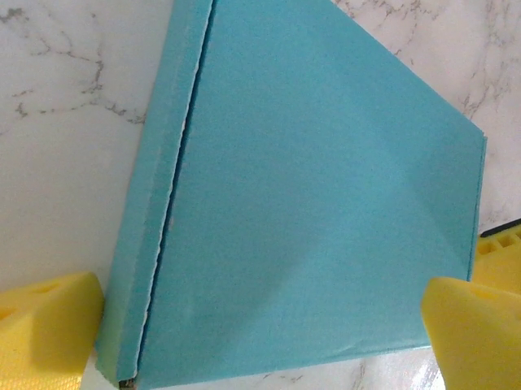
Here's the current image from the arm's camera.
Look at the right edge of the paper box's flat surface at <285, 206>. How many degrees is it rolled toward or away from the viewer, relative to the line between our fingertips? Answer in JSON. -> {"direction": "away", "degrees": 35}
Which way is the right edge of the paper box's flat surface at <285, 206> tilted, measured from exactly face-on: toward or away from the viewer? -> Away
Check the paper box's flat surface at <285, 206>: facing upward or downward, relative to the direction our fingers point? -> Up
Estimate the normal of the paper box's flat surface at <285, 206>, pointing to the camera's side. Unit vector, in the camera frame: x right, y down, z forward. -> (0.56, 0.00, -0.83)
